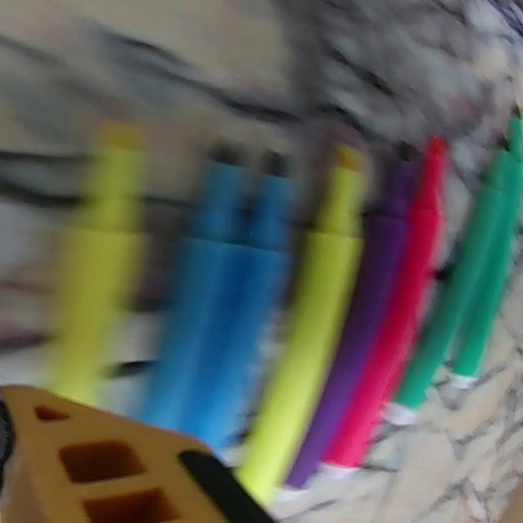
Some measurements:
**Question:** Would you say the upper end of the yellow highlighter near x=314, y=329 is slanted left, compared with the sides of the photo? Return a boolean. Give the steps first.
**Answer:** Ends: upper x=352, y=148; lower x=248, y=500
Result: false

